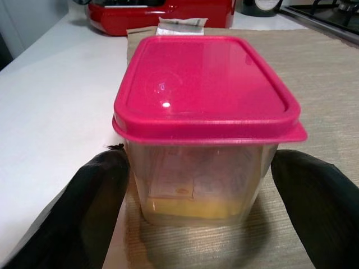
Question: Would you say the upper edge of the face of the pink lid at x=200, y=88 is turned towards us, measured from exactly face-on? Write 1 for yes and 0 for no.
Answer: 0

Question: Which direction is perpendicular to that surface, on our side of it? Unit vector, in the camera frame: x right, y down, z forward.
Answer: [0.00, -0.76, -0.65]

